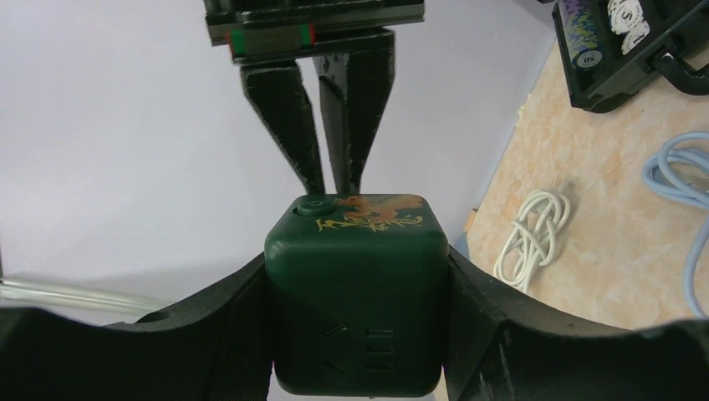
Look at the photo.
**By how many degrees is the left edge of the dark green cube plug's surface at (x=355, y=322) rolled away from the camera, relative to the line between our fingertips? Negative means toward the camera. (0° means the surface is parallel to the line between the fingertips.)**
2

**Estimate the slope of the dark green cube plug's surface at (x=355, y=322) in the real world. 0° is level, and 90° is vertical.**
81 deg

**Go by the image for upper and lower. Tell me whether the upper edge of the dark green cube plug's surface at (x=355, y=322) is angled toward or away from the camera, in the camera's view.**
toward the camera

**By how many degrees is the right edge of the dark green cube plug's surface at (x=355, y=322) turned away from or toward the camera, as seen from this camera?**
toward the camera by 4 deg

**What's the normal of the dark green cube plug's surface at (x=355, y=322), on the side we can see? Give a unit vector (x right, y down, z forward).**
x=-0.06, y=0.24, z=-0.97

